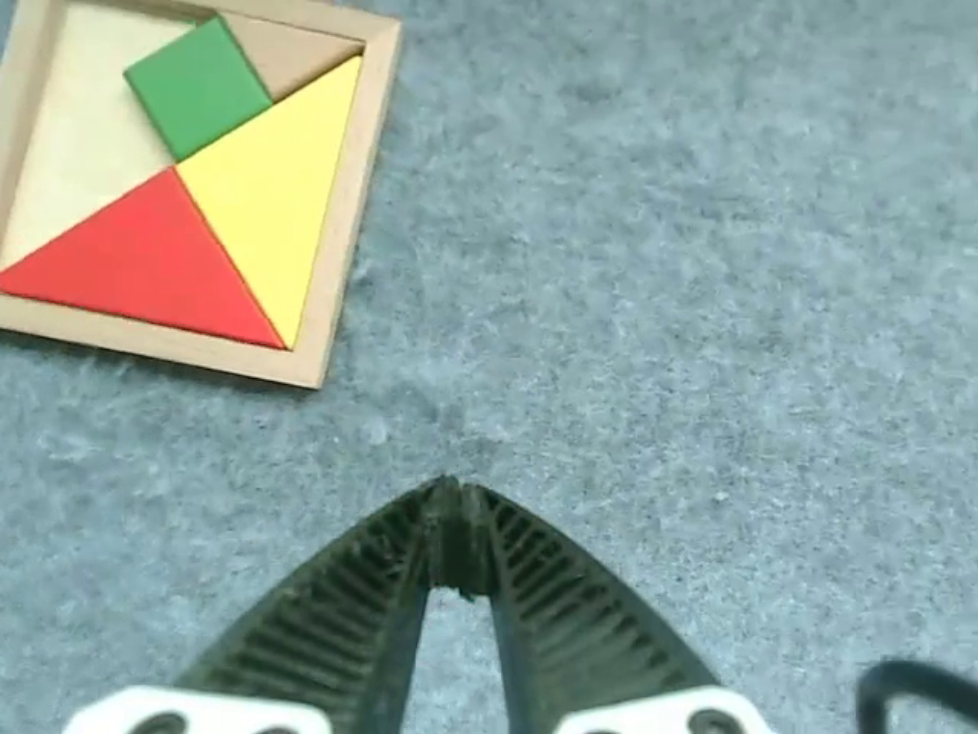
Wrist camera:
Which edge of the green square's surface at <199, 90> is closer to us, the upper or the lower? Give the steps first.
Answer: Normal (right, down, forward): (0.01, -0.07, -1.00)
Result: Lower.
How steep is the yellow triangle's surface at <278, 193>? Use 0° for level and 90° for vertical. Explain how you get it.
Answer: Normal (right, down, forward): (0.02, -0.07, -1.00)
Up: (0.00, -0.08, -1.00)
Result: 1°.
